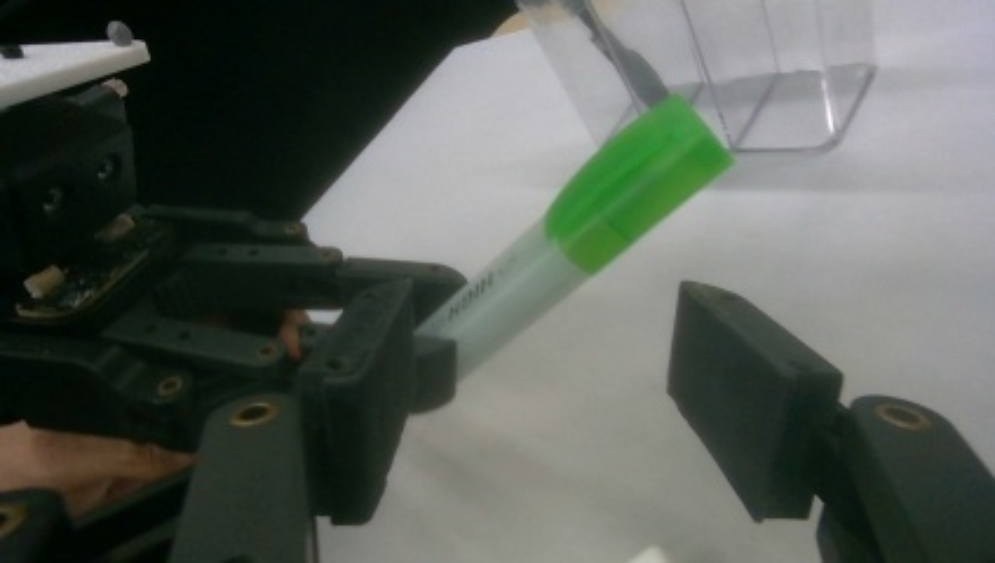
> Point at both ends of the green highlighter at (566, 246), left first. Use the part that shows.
(437, 356) and (708, 126)
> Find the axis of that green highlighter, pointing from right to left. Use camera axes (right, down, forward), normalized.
[-0.67, 0.60, 0.44]
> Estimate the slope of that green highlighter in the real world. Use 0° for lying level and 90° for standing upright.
16°
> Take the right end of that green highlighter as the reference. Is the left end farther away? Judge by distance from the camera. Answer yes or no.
Yes
